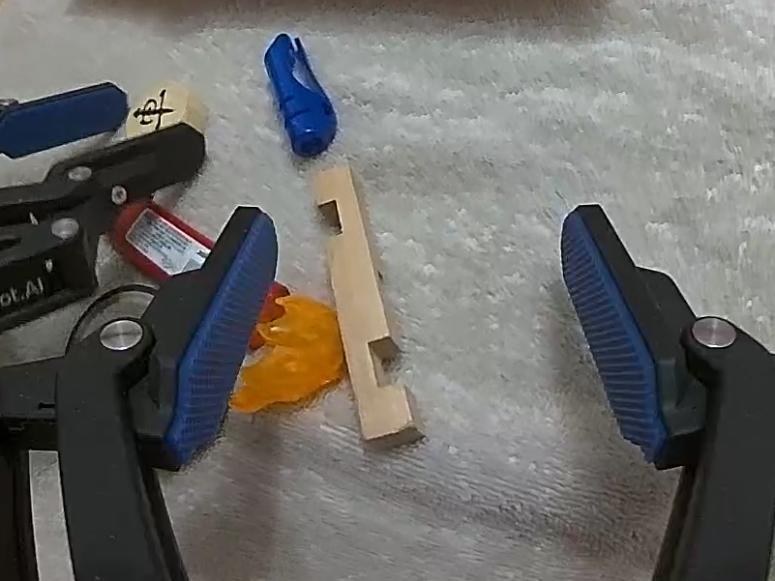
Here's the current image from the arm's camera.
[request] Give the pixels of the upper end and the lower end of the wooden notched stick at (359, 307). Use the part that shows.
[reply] (334, 166) and (388, 447)
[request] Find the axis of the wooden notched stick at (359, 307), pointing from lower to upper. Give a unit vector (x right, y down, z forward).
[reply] x=-0.18, y=-0.85, z=0.49
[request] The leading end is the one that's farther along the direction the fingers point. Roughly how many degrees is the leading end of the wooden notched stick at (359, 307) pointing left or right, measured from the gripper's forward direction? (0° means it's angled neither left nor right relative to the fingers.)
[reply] Left by 14°
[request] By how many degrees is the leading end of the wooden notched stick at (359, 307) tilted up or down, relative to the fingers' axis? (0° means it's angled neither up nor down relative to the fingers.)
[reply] Up by 24°
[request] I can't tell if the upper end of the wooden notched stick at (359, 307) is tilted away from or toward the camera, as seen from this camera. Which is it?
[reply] Away
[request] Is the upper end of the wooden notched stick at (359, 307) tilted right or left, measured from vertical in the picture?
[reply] Left
